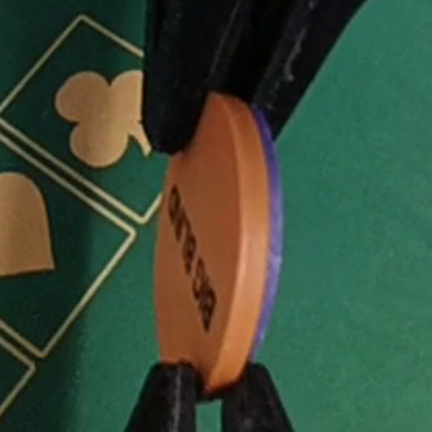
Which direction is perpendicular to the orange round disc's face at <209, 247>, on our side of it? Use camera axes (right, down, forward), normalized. x=-0.93, y=-0.13, z=-0.34
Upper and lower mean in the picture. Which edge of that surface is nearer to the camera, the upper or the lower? The lower edge.
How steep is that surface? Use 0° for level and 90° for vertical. 71°.
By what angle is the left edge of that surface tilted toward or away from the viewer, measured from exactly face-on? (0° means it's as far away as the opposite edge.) 70° away from the viewer.
